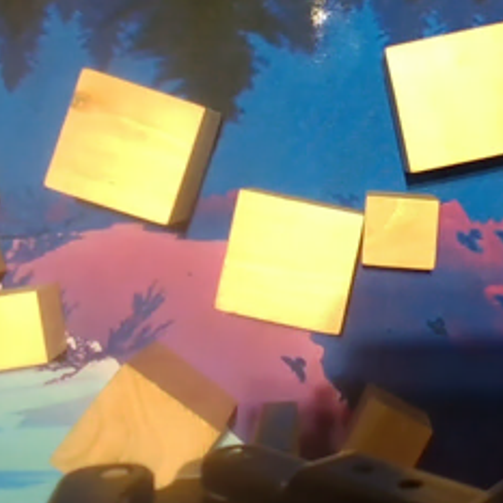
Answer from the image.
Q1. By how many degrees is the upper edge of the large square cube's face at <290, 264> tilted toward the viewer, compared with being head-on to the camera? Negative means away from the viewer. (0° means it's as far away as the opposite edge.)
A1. 5

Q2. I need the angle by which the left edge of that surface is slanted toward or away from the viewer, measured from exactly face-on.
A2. away by 3 degrees

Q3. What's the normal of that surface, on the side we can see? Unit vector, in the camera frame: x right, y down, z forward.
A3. (-0.09, 0.08, -0.99)

